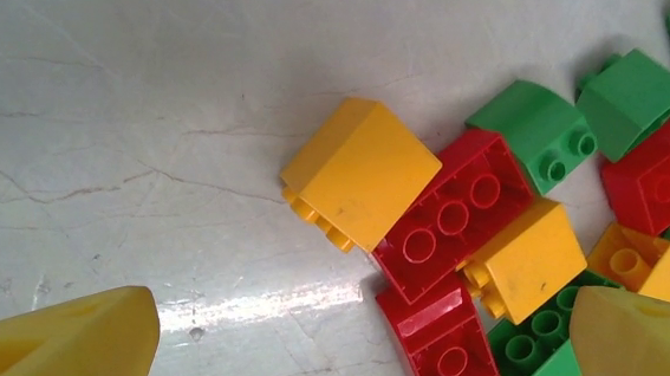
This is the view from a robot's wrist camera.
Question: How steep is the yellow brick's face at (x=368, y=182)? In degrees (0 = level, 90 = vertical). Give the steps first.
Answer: Normal (right, down, forward): [0.27, 0.22, -0.94]
Up: [0.29, 0.23, -0.93]
Result: 1 degree

